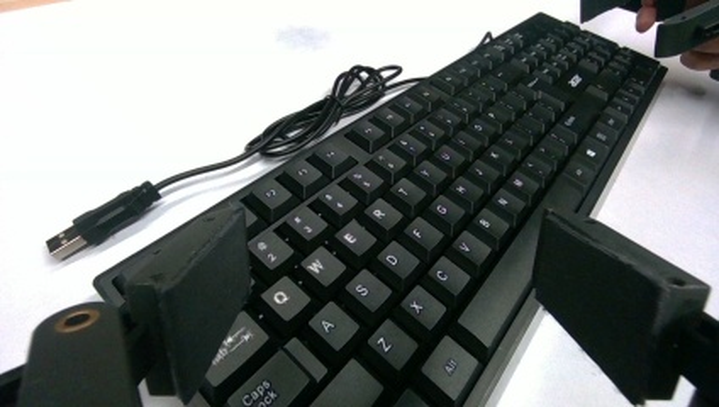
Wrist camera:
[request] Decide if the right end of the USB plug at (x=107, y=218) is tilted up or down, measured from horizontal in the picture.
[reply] up
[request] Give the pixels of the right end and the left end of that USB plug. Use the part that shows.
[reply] (x=156, y=188) and (x=51, y=253)
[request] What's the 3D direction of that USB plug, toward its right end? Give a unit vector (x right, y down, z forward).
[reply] x=0.66, y=-0.59, z=0.48
